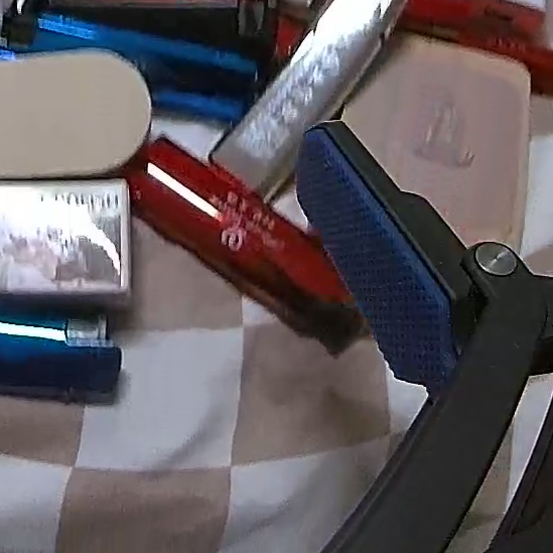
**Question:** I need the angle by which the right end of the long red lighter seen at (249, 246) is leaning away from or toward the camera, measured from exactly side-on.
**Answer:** toward the camera by 4°

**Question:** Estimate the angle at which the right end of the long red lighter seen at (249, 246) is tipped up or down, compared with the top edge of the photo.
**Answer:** down by 38°

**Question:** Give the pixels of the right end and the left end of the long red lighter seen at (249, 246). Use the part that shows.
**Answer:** (362, 332) and (137, 154)

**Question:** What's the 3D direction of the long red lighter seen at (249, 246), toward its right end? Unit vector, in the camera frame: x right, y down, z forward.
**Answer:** x=0.77, y=0.63, z=0.00

